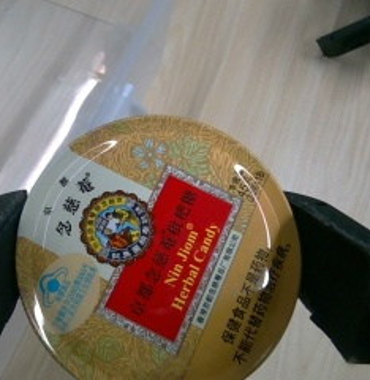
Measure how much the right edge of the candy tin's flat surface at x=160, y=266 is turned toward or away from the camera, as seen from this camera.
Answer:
7 degrees away
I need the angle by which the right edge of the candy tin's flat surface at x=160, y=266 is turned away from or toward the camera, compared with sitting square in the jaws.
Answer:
0 degrees
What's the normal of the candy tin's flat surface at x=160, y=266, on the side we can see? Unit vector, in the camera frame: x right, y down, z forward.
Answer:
x=0.18, y=-0.15, z=-0.97
